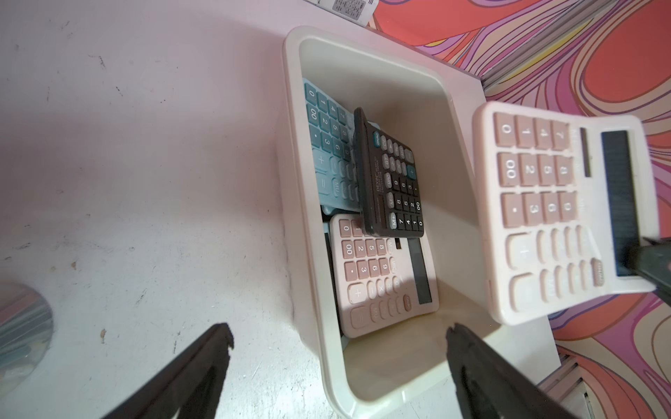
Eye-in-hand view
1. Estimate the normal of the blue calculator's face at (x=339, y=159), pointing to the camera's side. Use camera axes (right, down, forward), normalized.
[0.76, -0.19, -0.62]
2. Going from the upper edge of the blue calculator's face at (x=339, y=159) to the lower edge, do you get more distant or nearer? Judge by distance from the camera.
nearer
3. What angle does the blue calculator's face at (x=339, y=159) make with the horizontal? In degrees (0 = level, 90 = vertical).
22°
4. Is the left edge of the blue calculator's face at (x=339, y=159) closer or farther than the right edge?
closer
